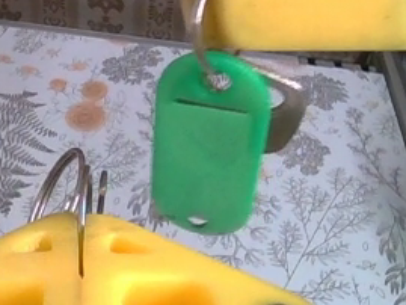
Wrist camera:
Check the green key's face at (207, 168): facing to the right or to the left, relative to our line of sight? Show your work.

Normal (right, down, forward): (-0.21, 0.49, -0.84)
Result: Left.

